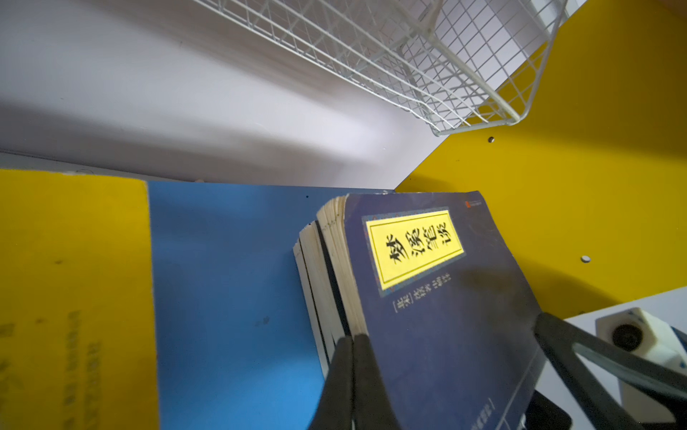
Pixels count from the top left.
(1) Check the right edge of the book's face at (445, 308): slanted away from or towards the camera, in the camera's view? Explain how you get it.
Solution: Normal (right, down, forward): [0.59, -0.40, -0.70]
Result: away
